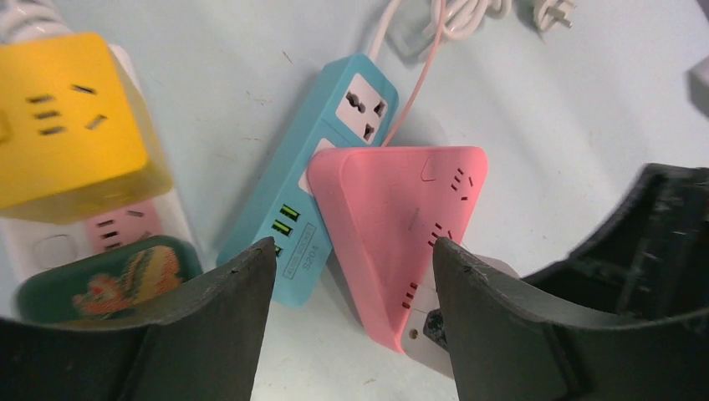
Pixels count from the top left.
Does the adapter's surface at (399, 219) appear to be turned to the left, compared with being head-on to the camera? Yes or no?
no
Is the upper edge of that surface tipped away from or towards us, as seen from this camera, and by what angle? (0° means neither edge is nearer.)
6 degrees towards
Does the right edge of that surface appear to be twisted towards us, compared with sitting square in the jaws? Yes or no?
no
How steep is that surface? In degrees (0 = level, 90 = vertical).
21 degrees
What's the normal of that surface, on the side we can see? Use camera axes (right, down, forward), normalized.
[0.59, 0.04, -0.81]
